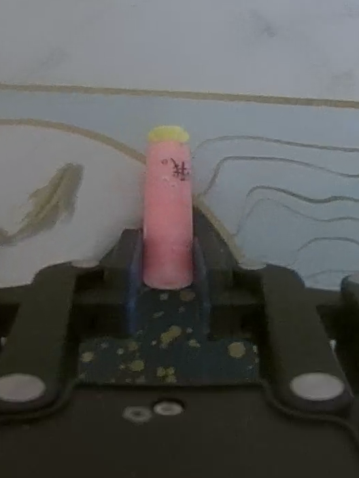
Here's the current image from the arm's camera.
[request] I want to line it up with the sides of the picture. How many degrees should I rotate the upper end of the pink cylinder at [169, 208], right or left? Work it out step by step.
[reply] Ends: upper [170, 126]; lower [168, 289]
Result: Turn it 1° left.
